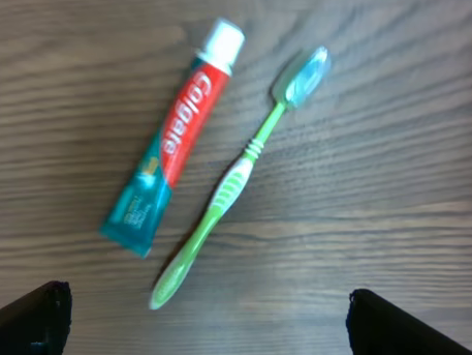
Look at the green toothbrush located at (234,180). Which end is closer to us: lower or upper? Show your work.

Ends: upper (320,44); lower (152,309)
Axis, lower to upper (right, down, forward): x=0.53, y=-0.84, z=-0.15
Result: Upper.

